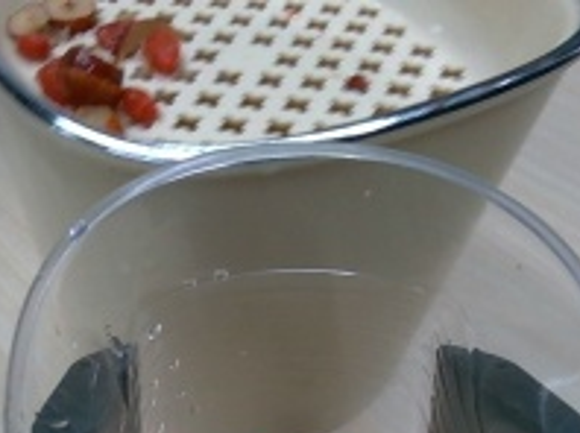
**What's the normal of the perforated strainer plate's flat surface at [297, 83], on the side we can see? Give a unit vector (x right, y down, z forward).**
[0.10, -0.75, -0.66]

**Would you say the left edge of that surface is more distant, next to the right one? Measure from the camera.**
no

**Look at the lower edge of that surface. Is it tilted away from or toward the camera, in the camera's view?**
toward

